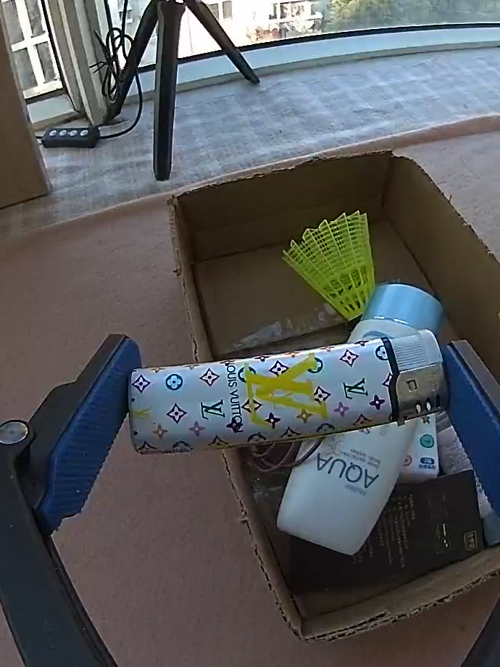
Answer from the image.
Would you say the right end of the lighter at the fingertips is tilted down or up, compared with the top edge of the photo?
Up.
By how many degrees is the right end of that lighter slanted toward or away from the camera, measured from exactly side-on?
4° away from the camera.
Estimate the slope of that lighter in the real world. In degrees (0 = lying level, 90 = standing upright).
0°.
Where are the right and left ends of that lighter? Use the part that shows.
(x=443, y=366) and (x=128, y=417)
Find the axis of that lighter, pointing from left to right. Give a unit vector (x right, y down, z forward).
(0.99, -0.15, 0.00)
